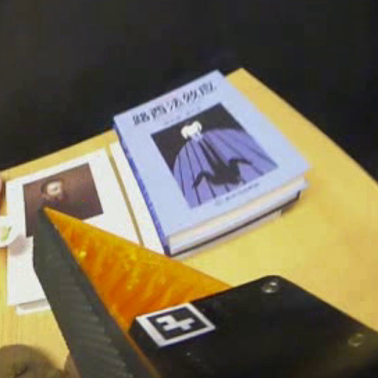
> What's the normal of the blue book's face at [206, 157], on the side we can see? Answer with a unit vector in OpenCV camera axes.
(-0.17, -0.62, -0.76)
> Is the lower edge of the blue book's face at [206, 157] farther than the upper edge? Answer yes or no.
no
